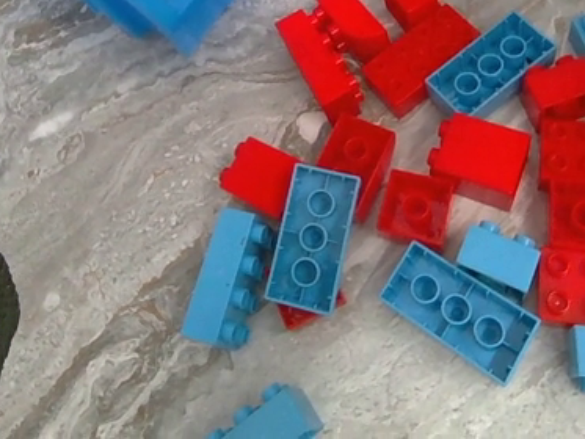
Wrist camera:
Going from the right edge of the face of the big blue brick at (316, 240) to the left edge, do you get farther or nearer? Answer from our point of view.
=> farther
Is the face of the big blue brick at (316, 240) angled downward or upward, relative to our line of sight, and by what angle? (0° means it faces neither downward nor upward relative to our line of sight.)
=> 3 degrees up
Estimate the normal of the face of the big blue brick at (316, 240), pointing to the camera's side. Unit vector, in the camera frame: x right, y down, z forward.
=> [-0.26, -0.08, -0.96]
